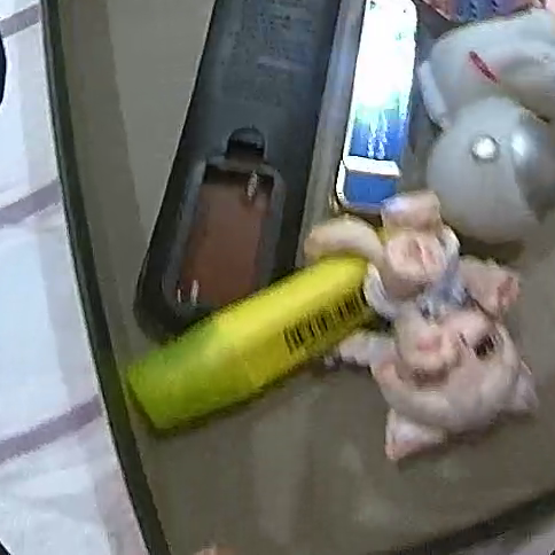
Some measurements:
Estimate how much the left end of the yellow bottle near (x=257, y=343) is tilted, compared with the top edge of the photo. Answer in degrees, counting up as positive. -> -30
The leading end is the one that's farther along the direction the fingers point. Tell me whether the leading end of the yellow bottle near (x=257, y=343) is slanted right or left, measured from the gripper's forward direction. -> right
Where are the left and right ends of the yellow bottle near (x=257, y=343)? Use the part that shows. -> (x=137, y=406) and (x=371, y=269)
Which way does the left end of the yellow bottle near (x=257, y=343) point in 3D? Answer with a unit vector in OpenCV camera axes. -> [-0.82, 0.54, -0.19]
